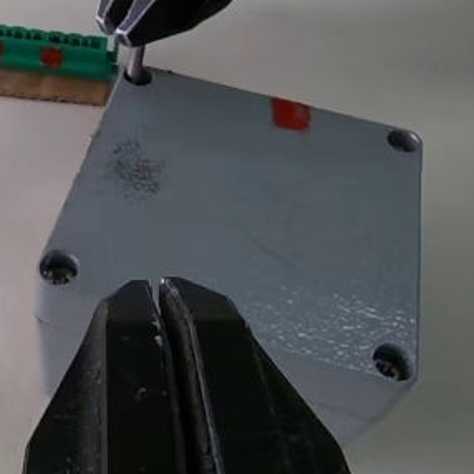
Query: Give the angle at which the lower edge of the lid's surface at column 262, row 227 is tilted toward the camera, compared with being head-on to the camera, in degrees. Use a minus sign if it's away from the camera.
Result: 37
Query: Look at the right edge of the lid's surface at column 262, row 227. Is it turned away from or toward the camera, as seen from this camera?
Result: Away.
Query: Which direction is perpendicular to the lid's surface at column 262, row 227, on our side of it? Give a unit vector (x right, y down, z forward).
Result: x=0.26, y=-0.57, z=-0.78
